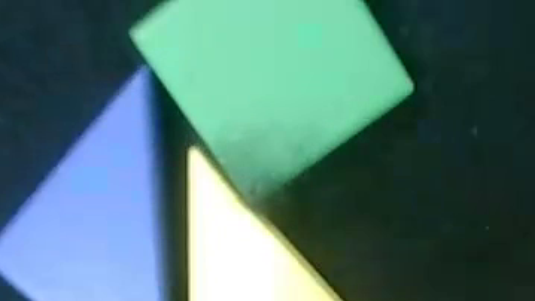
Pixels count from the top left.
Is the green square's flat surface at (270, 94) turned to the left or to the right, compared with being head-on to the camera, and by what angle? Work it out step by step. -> Normal (right, down, forward): [-0.14, 0.06, -0.99]
Result: left by 8°
